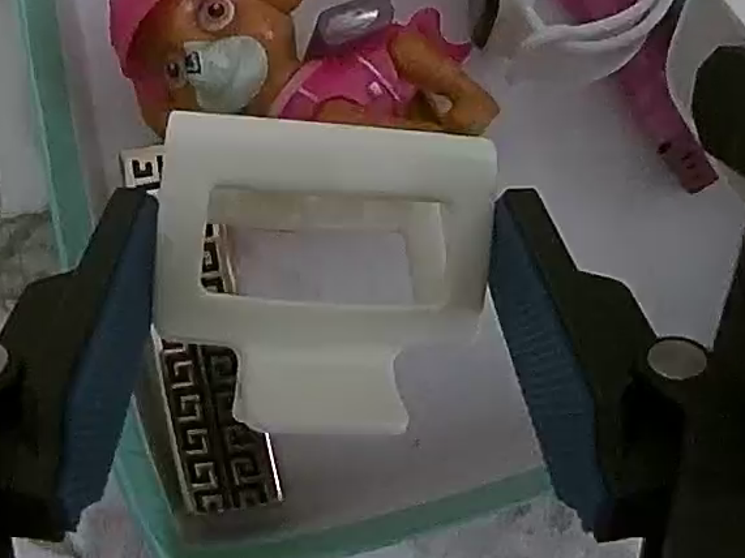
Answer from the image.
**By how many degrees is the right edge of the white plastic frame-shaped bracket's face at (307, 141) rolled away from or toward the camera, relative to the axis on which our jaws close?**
away by 6 degrees

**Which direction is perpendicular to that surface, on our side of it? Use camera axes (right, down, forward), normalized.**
(0.18, 0.23, -0.96)

